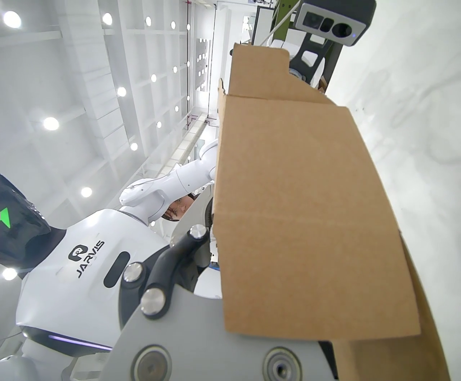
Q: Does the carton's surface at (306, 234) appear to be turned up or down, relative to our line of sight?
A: Up
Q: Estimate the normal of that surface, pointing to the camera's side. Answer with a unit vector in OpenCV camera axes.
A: x=0.06, y=-0.44, z=-0.90
